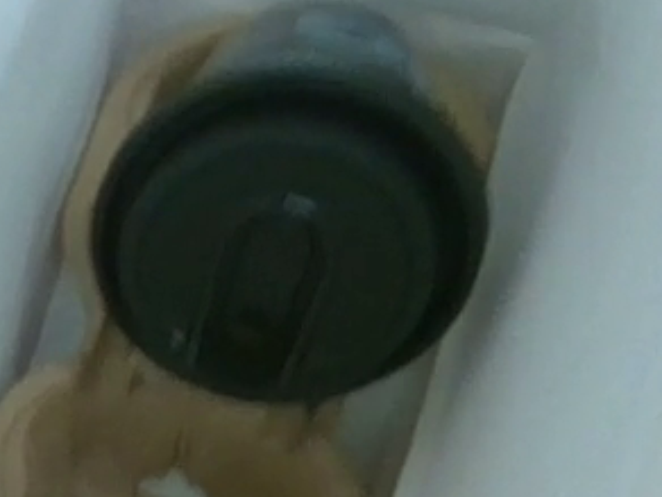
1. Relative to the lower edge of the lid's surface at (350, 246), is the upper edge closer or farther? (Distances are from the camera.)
closer
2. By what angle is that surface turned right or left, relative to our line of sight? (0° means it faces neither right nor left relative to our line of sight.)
1° left
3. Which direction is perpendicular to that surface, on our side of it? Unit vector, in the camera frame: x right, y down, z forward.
x=-0.03, y=0.37, z=-0.93
